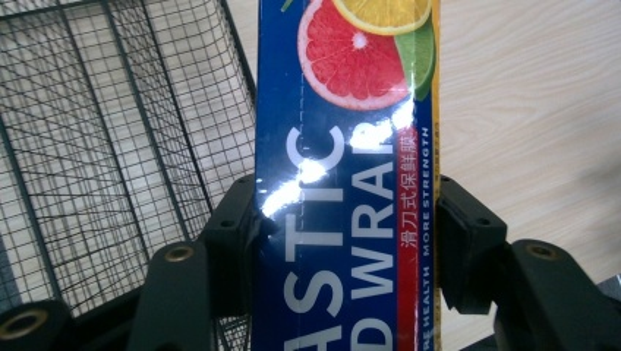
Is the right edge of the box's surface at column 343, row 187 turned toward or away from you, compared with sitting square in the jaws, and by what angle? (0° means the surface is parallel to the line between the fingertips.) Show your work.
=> Normal (right, down, forward): (-0.03, -0.07, -1.00)
Line between the fingertips: (1.00, 0.00, 0.00)
Result: 2° toward
